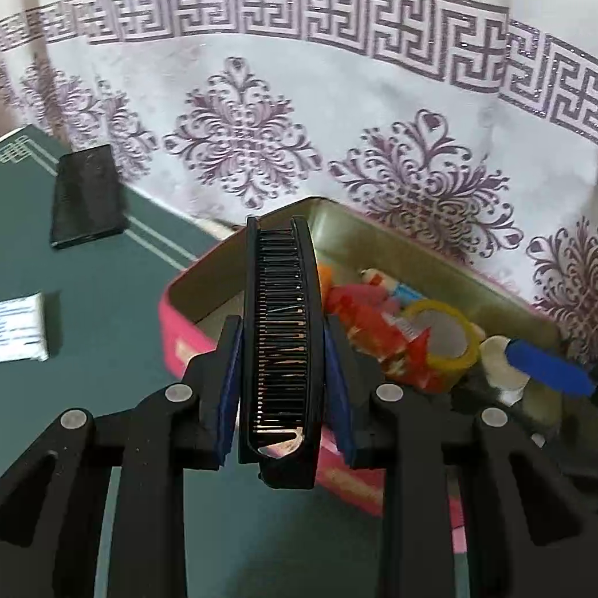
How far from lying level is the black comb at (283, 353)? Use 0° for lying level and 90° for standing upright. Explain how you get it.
Ends: lower (281, 488); upper (284, 217)
Axis, upper to lower (right, down, forward): [0.02, 0.88, -0.48]
Up: [0.09, -0.59, -0.80]
Result: 7°.

